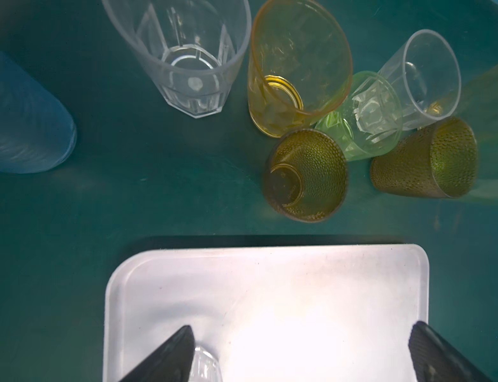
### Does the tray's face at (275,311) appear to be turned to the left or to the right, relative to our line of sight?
right

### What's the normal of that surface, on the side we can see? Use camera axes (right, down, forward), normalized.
(0.14, -0.07, -0.99)

